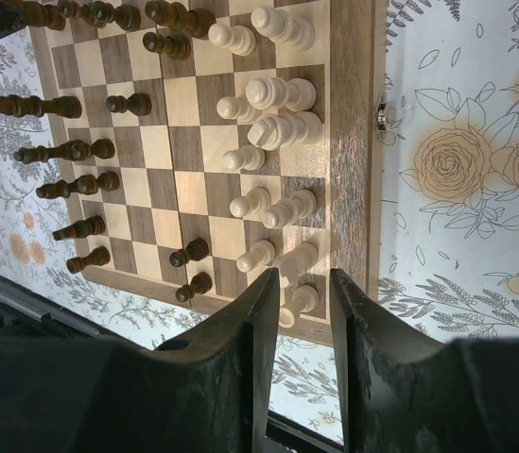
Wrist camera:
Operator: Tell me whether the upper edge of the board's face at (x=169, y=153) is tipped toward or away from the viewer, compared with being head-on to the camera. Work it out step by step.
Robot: Normal (right, down, forward): (-0.55, 0.26, -0.79)
Result: toward
